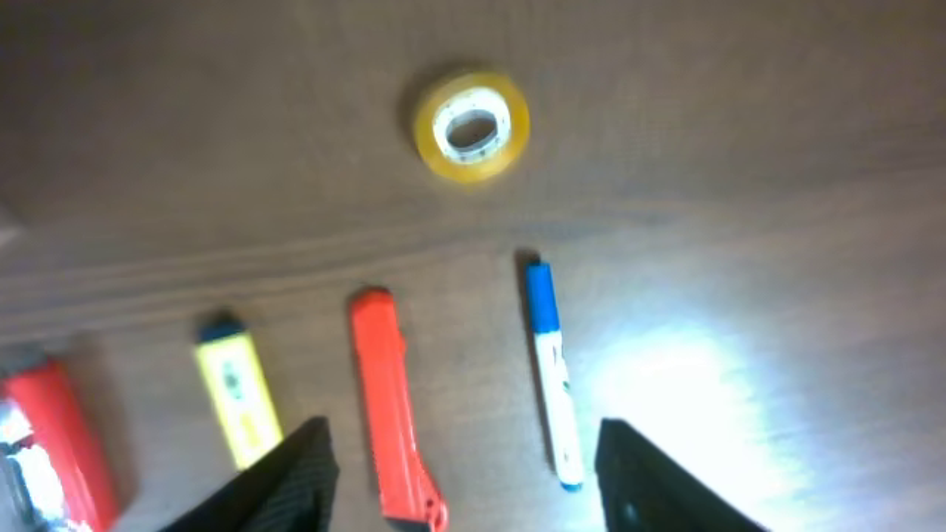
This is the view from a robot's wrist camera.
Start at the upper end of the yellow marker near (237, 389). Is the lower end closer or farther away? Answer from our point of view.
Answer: Farther away.
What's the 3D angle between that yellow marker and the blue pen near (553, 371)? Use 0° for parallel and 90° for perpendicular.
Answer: 6°.
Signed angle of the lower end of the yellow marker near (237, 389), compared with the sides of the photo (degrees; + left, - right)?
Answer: -21
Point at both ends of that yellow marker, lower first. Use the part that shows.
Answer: (264, 459) and (210, 320)
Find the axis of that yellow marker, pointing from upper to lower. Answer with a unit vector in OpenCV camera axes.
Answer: x=0.27, y=0.95, z=0.16
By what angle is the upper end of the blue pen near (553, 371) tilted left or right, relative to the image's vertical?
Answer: Left by 9°.
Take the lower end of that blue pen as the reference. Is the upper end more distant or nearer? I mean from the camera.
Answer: Nearer.
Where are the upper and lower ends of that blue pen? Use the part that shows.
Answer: (535, 263) and (573, 491)
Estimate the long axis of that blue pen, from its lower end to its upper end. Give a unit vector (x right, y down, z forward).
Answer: x=-0.19, y=-0.96, z=-0.21
